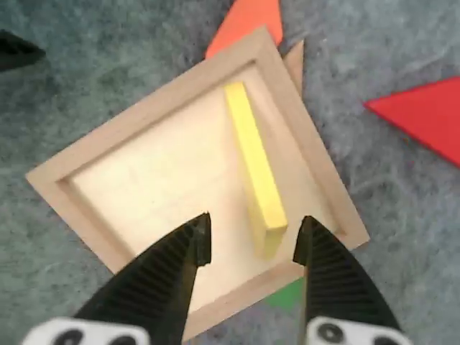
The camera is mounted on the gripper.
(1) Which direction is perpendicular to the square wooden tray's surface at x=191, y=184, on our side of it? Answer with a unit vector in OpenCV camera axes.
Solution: x=0.12, y=0.33, z=-0.94
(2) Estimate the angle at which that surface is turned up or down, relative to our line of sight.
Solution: down by 21 deg
